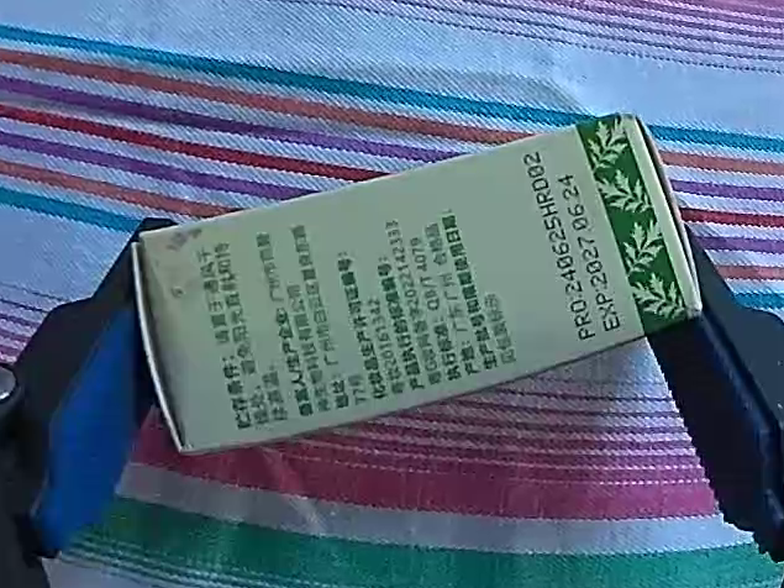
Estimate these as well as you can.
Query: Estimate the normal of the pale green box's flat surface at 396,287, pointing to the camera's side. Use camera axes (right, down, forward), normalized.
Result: x=-0.06, y=-0.04, z=-1.00
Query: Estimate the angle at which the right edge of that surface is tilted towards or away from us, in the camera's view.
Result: Towards by 3°.
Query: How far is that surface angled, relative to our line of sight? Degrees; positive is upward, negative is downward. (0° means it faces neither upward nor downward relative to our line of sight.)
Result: 3
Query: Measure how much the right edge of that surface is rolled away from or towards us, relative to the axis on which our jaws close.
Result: Towards by 2°.
